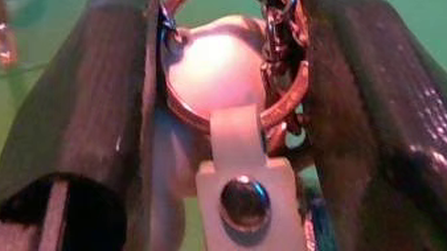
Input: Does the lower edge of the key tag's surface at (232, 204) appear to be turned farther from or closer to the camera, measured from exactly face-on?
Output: farther
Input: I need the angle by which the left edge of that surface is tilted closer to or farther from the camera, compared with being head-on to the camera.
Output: 6 degrees farther
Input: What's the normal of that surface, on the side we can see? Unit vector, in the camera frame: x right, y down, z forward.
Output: [-0.11, 0.08, -0.99]
